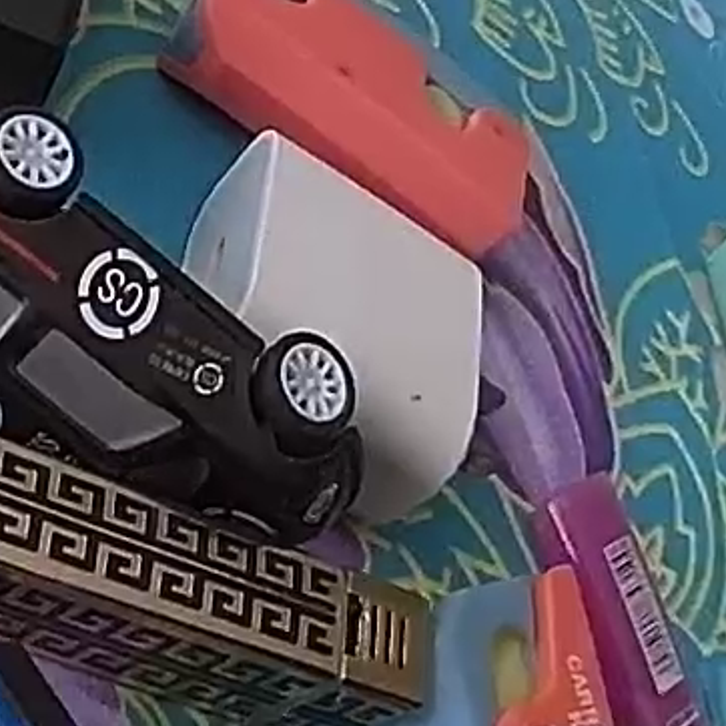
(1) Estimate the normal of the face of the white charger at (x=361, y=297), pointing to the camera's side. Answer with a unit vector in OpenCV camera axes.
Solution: x=0.61, y=-0.46, z=-0.65
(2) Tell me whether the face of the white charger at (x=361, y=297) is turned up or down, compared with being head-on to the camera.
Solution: up
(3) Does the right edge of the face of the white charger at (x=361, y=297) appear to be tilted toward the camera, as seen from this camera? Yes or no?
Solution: no
